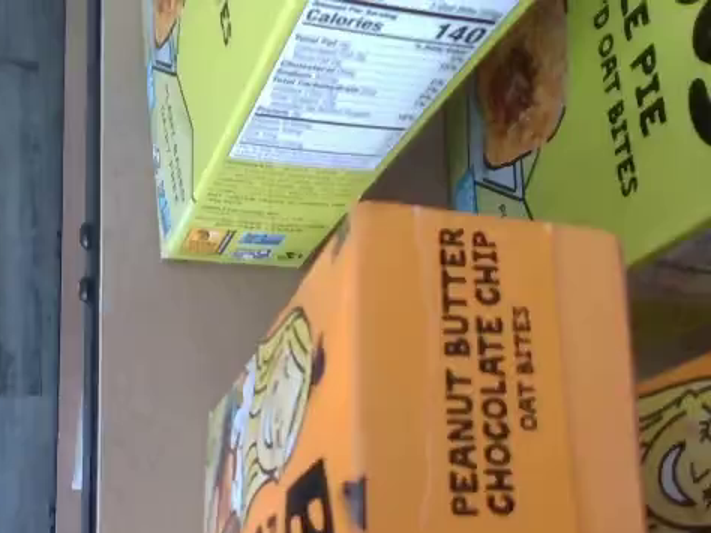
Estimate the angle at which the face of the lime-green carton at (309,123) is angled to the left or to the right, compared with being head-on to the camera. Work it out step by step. Normal (right, down, forward): [0.08, 0.92, -0.38]
Result: 7° to the right.
